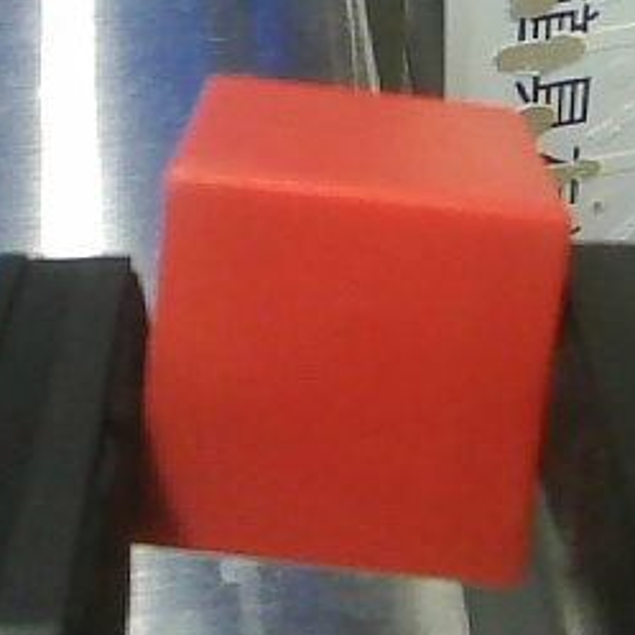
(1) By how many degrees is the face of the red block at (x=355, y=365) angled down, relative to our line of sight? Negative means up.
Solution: 28
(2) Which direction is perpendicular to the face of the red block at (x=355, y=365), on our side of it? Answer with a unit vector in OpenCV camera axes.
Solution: x=-0.02, y=0.44, z=-0.90
